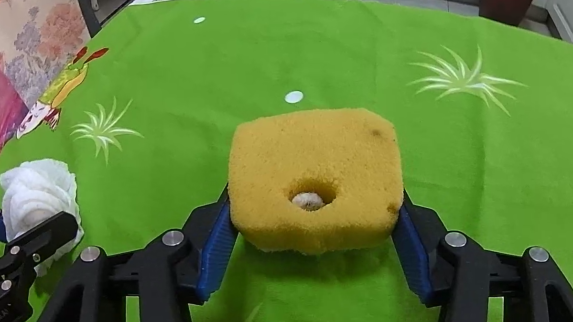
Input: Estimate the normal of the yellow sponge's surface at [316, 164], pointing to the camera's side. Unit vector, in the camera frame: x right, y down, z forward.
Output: (-0.15, -0.53, -0.83)
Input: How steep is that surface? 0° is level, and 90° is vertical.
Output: 3 degrees.
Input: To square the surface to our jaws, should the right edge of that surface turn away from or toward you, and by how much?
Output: Turn it 5 degrees away from me.
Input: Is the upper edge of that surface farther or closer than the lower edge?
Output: Farther.
